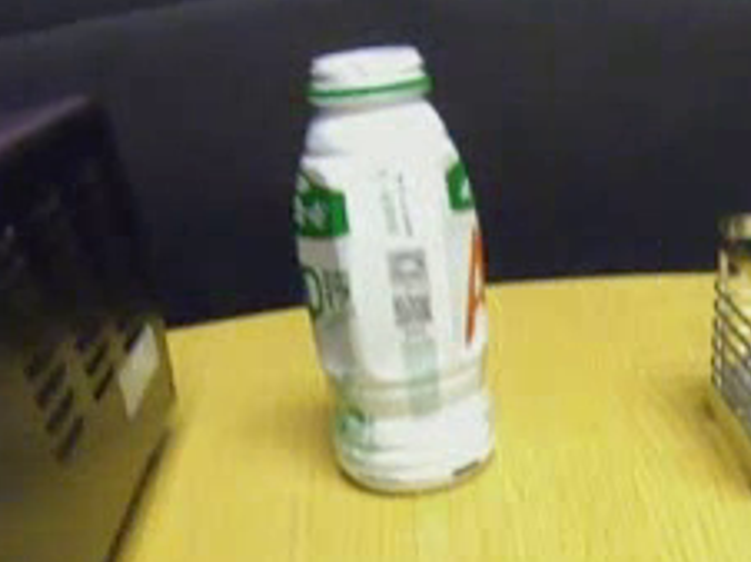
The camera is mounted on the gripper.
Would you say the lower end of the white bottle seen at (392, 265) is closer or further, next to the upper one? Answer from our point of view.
Further.
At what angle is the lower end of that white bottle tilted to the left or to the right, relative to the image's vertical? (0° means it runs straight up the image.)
6° to the right.
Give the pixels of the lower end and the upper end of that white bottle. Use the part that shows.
(420, 492) and (370, 46)
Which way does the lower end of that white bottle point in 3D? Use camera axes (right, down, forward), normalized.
[0.12, 0.95, 0.28]
